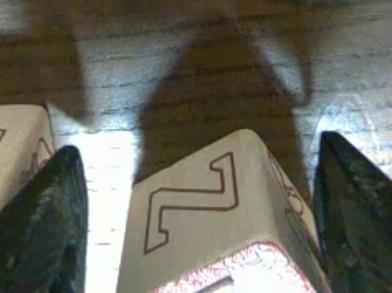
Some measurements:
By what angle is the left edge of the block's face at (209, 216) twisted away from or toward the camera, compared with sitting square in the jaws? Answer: away from the camera by 28°
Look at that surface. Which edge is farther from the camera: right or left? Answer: the left edge
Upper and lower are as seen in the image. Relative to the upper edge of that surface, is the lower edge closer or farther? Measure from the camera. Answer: closer
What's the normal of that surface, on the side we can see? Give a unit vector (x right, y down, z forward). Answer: x=-0.46, y=-0.73, z=-0.51
